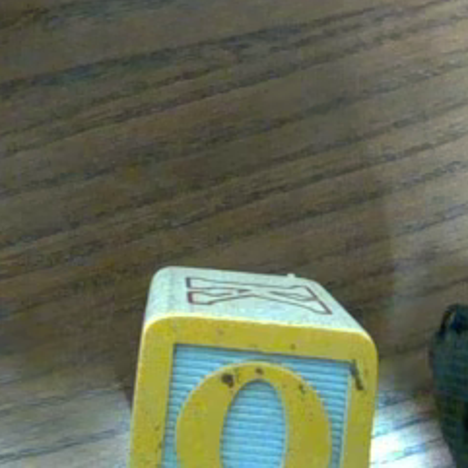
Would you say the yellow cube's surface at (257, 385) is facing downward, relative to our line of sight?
yes
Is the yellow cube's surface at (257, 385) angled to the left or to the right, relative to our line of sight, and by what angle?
7° right
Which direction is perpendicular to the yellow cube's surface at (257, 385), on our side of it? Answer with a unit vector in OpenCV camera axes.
x=0.09, y=0.14, z=-0.99
